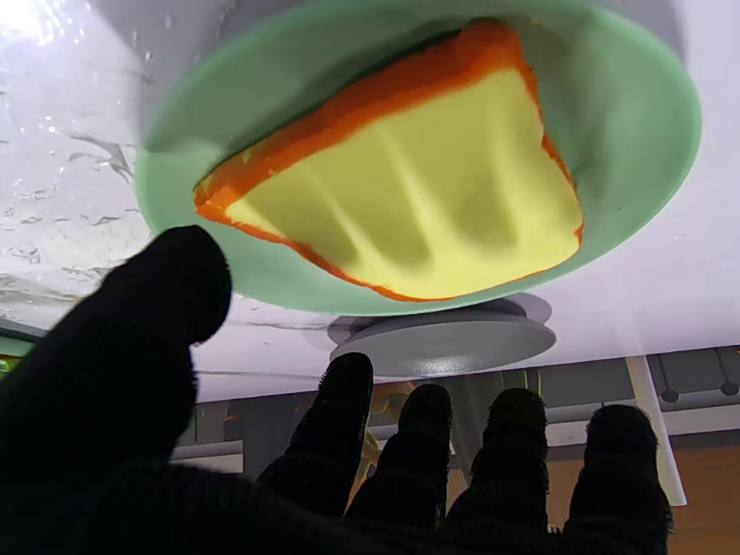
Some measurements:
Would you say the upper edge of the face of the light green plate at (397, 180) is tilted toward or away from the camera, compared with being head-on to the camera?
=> Toward.
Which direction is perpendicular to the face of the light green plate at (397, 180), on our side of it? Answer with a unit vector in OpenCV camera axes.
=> (-0.01, 0.90, -0.43)
